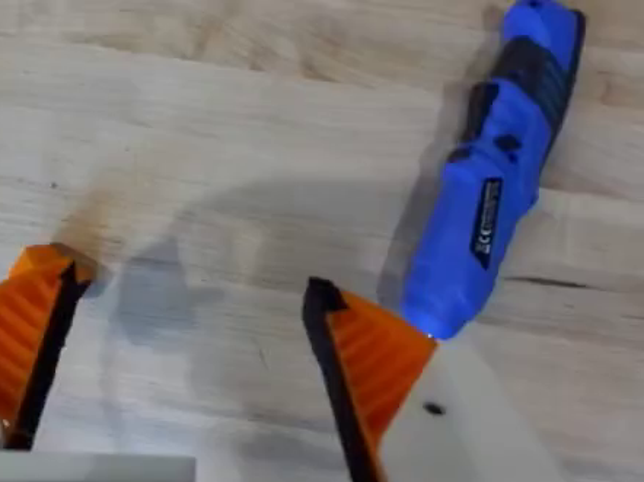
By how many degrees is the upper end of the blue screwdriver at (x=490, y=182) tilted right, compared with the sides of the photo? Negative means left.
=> 21
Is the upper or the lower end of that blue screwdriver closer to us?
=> The lower end.
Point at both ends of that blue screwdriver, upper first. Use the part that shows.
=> (x=559, y=1) and (x=432, y=336)
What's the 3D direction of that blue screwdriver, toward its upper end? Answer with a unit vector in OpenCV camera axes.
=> (0.34, -0.94, 0.10)
